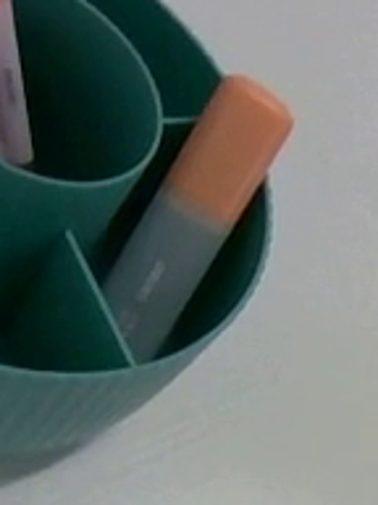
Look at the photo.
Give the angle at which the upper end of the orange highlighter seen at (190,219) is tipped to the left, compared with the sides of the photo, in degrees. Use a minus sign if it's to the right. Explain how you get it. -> Ends: upper (263,86); lower (119,349)
Result: -29
